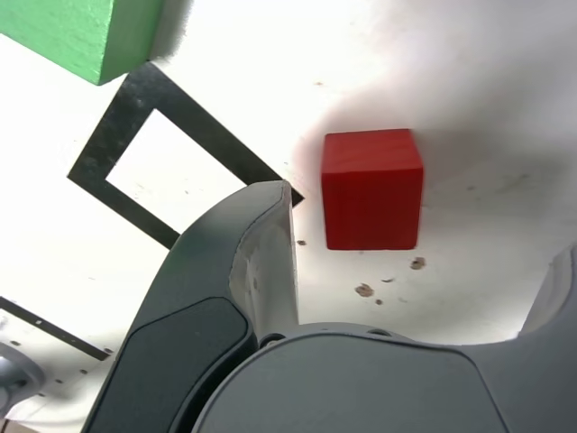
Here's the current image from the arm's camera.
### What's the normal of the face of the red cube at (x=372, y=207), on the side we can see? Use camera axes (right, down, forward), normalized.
x=-0.15, y=0.57, z=-0.81

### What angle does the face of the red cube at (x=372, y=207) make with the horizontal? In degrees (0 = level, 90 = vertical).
1°.

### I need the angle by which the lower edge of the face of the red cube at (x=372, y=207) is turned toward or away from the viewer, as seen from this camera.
34° away from the viewer.

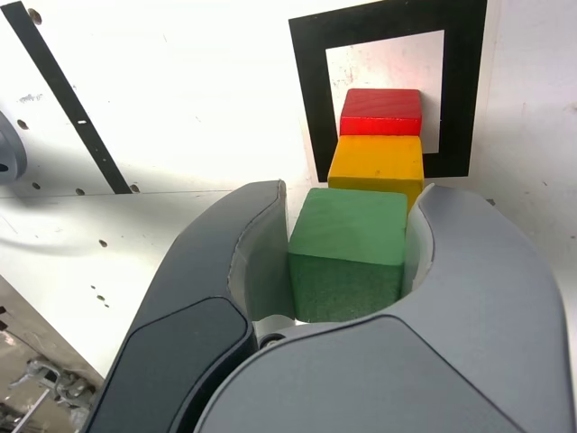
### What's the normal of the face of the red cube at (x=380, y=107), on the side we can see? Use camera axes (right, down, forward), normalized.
x=-0.09, y=-0.77, z=-0.63

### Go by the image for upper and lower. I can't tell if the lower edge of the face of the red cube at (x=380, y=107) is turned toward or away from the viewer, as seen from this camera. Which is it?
Toward the viewer.

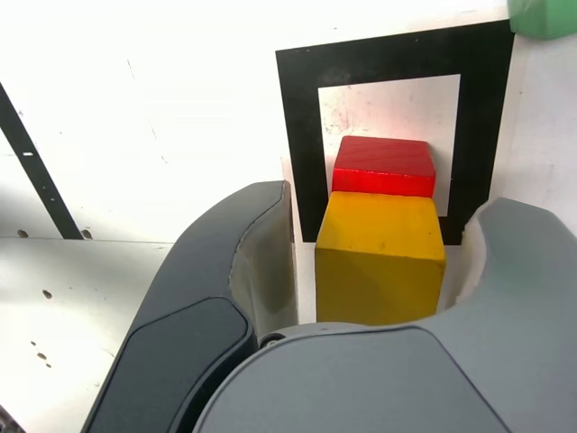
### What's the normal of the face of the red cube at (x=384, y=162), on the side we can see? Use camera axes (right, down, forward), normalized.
x=-0.02, y=-0.84, z=-0.54

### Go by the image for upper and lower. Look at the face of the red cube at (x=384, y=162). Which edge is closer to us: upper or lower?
The lower edge.

